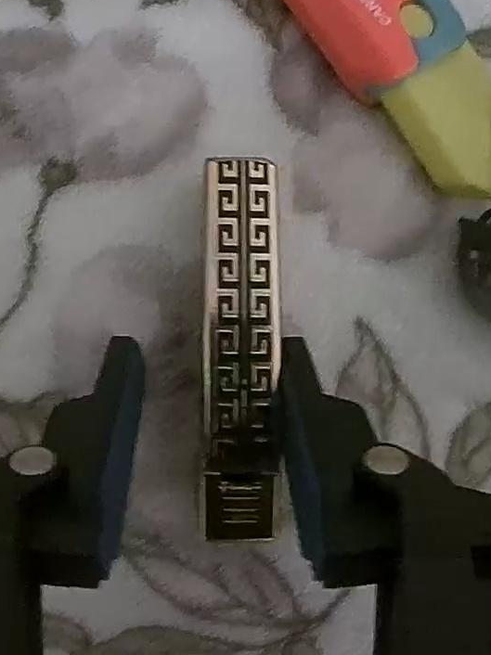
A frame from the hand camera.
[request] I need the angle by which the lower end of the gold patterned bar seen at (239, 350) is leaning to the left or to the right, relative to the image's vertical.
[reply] 0 degrees.
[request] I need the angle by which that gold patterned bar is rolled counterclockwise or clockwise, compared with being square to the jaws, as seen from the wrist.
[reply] 0 degrees.
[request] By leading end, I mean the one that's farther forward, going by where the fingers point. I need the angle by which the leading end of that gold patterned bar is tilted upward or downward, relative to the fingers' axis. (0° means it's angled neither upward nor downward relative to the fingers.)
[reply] Upward by 61 degrees.
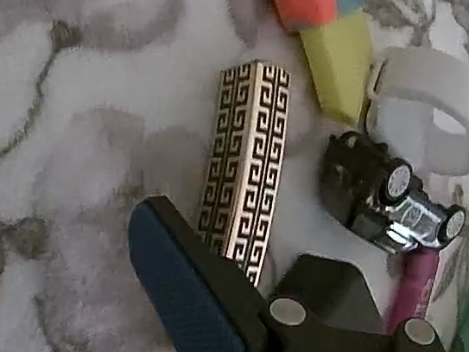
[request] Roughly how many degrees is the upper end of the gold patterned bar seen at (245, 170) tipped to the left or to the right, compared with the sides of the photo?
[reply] To the right by 6 degrees.
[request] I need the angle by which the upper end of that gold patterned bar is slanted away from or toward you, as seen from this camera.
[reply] Away from me by 8 degrees.
